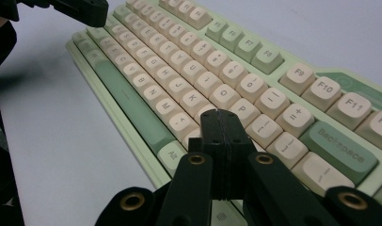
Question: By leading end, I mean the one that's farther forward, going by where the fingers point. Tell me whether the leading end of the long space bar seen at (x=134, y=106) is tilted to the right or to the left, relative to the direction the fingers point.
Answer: Left.

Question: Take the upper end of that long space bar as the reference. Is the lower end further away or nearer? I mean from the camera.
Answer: Nearer.

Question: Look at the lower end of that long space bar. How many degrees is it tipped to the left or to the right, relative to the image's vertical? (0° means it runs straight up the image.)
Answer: 37° right.

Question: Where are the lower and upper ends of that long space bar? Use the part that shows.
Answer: (x=164, y=147) and (x=100, y=61)

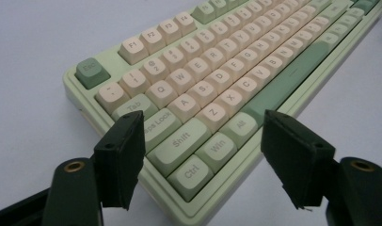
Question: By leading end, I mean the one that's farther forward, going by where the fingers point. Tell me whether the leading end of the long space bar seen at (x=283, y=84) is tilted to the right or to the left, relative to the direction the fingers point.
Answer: Right.

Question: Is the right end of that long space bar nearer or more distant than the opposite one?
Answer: More distant.

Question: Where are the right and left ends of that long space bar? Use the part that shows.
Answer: (x=327, y=44) and (x=247, y=118)

